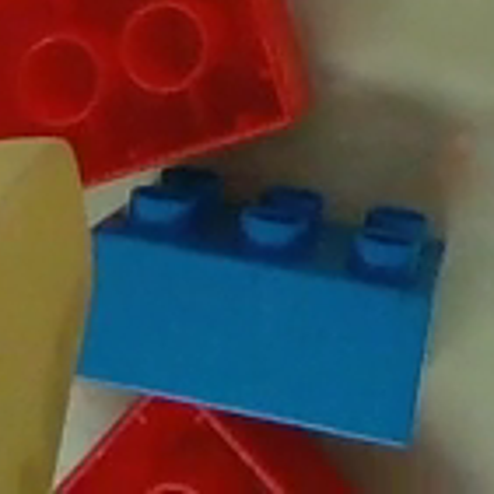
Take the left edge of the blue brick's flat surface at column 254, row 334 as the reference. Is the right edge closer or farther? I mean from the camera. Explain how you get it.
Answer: Normal (right, down, forward): [-0.21, 0.25, -0.95]
Result: closer
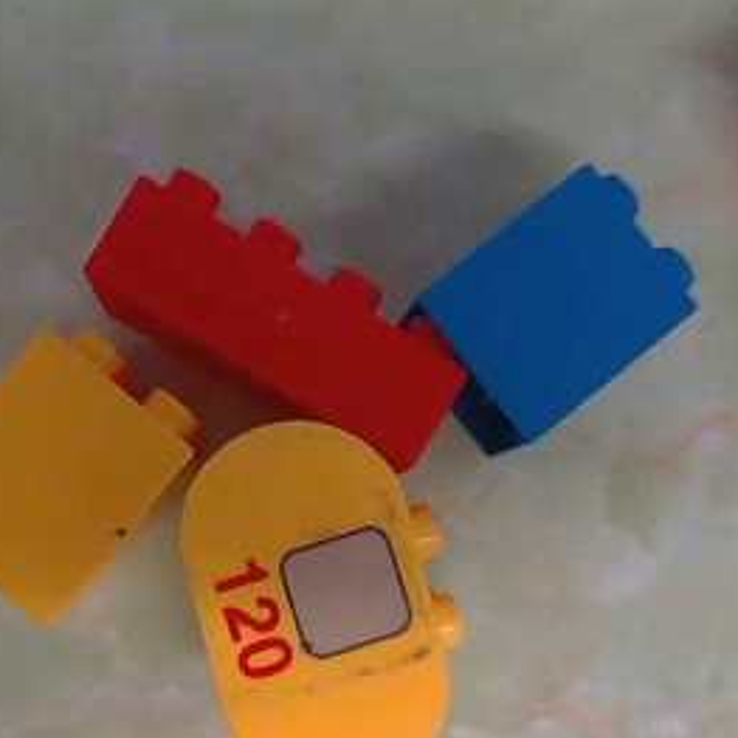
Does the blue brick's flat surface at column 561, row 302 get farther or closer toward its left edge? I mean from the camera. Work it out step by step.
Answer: Normal (right, down, forward): [0.12, -0.15, -0.98]
Result: closer
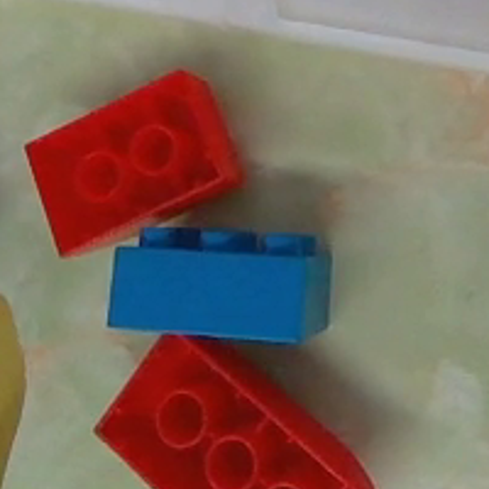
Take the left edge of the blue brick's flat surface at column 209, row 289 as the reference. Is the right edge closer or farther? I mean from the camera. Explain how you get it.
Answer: Normal (right, down, forward): [-0.30, 0.04, -0.95]
Result: closer
